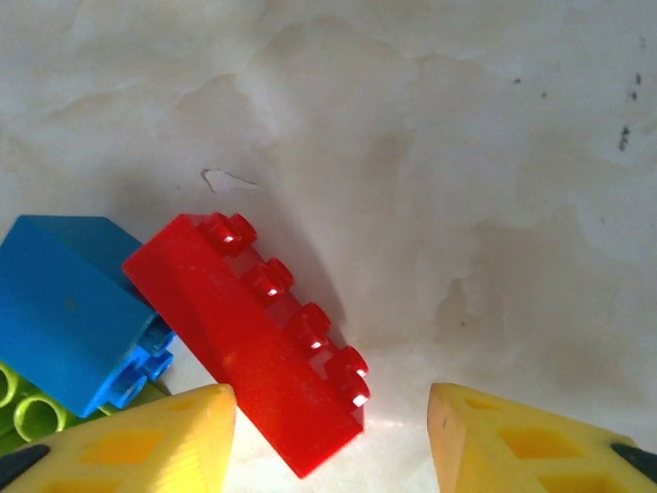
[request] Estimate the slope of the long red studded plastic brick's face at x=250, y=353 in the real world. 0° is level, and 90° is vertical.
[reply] 2°
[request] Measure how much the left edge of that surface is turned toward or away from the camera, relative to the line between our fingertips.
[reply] 1° away
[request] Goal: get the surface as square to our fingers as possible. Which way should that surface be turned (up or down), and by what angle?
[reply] turn it 22° down
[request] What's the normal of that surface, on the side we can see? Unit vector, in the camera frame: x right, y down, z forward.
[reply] x=-0.02, y=0.05, z=-1.00
